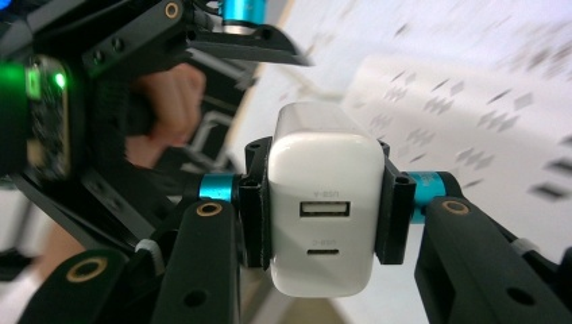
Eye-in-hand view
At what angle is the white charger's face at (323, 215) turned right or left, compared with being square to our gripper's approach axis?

2 deg left

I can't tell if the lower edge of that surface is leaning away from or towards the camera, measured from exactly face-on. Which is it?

Away

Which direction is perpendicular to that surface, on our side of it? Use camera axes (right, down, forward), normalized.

x=-0.04, y=0.28, z=-0.96

